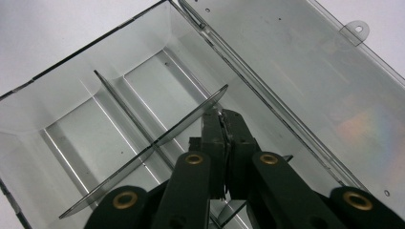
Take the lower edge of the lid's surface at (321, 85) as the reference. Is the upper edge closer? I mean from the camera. no
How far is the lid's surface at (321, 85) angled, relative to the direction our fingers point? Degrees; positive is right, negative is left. 4
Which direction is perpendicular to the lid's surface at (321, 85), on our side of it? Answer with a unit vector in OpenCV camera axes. x=0.07, y=-0.27, z=-0.96
